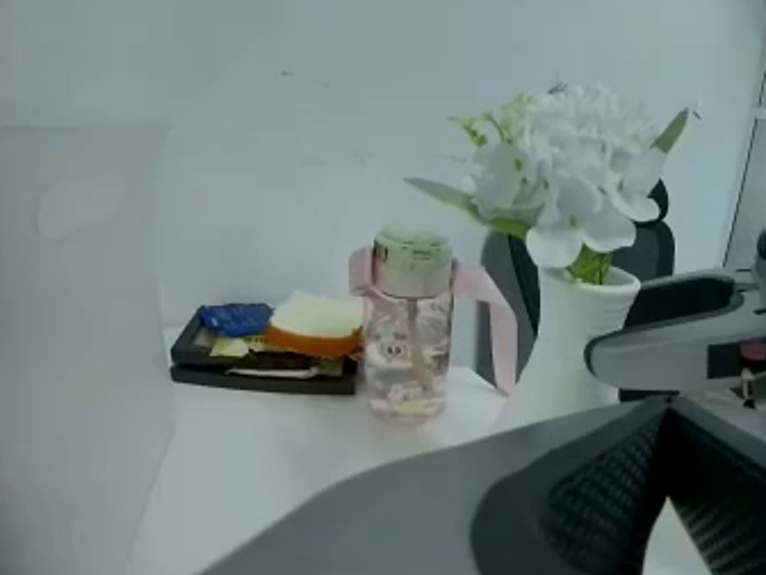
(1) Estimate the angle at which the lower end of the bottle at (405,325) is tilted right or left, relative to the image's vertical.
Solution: Left by 4 degrees
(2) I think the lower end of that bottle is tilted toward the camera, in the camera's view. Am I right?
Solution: No
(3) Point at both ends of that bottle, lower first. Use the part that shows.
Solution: (404,421) and (415,232)
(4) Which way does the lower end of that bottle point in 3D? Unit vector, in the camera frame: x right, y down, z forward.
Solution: (-0.07, 0.92, 0.39)
